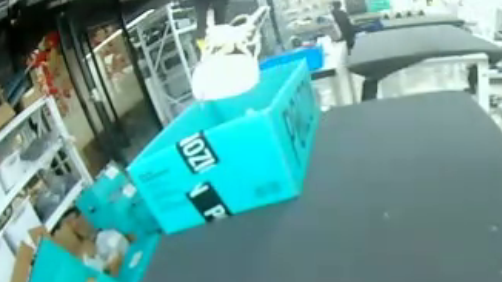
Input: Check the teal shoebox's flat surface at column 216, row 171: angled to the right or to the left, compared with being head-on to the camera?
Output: To the left.
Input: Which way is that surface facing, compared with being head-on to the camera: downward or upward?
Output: Downward.
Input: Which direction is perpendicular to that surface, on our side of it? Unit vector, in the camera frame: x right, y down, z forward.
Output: x=-0.22, y=0.42, z=-0.88
